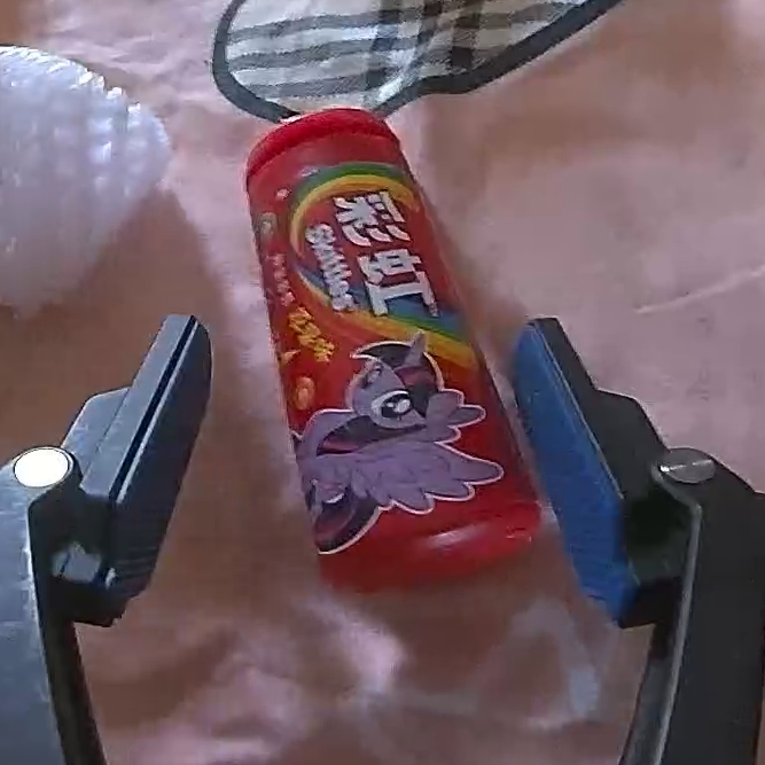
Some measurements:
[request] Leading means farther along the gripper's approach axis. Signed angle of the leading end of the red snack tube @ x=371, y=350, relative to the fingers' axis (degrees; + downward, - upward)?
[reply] -34
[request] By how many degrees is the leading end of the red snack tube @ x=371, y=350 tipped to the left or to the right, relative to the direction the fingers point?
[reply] To the left by 17 deg.
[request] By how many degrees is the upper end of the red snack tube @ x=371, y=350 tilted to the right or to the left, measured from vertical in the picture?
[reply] To the left by 16 deg.
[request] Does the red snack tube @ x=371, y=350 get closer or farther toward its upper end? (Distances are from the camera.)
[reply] Farther.
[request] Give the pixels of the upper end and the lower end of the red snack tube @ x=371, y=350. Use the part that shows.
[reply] x=304, y=116 and x=440, y=581
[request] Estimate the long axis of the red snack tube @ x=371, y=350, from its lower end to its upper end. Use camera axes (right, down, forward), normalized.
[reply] x=-0.26, y=-0.90, z=0.36
